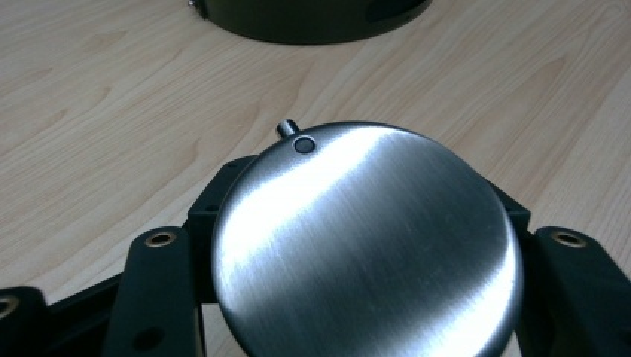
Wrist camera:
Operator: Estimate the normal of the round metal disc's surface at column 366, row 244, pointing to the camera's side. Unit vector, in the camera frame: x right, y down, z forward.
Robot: (-0.05, -0.53, -0.85)
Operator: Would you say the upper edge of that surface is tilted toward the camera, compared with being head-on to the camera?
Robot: no
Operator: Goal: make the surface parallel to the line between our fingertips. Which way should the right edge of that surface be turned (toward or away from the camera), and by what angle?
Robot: turn it 3° away from the camera
